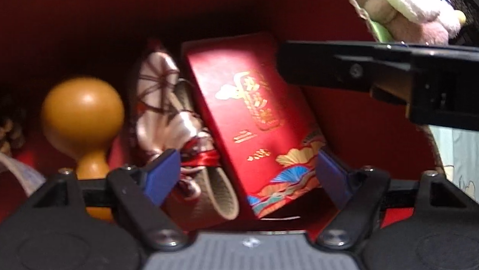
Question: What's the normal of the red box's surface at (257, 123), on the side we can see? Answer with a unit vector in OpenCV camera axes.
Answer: x=0.34, y=-0.30, z=-0.89

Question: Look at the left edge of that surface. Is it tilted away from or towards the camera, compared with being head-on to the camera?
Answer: towards

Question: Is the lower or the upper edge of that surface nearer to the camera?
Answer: lower

